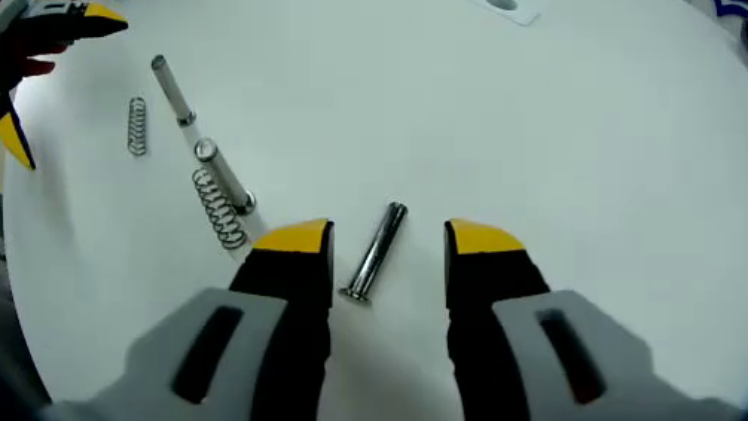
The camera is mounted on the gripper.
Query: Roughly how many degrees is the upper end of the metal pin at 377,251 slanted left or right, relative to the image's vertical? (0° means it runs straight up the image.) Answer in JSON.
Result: {"direction": "right", "degrees": 25}
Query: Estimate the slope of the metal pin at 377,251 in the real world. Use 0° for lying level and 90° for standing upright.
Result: 0°
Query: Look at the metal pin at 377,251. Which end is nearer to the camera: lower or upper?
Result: The lower end
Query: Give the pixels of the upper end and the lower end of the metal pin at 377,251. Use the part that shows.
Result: 399,203 and 353,299
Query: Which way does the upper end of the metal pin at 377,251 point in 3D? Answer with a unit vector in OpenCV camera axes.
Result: [0.40, -0.84, 0.37]
